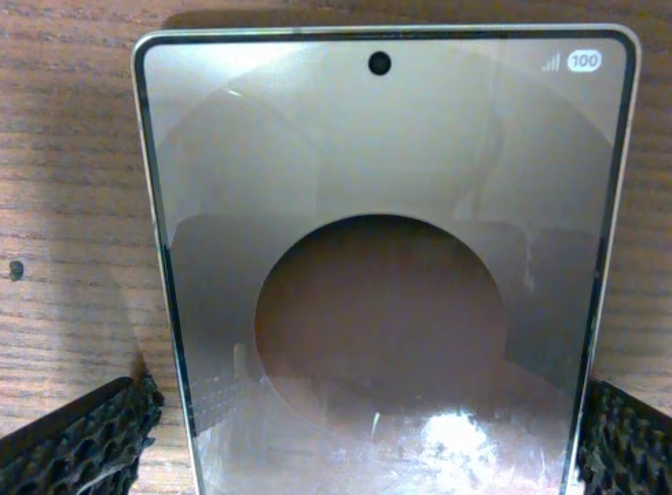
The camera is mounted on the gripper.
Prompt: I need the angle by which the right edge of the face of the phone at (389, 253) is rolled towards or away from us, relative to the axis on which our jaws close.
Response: 0 degrees

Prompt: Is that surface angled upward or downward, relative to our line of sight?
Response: down

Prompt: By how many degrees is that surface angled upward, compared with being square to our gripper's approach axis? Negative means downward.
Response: 6

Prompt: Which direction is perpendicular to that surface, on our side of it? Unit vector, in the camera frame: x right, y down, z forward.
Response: (-0.06, 0.34, -0.94)

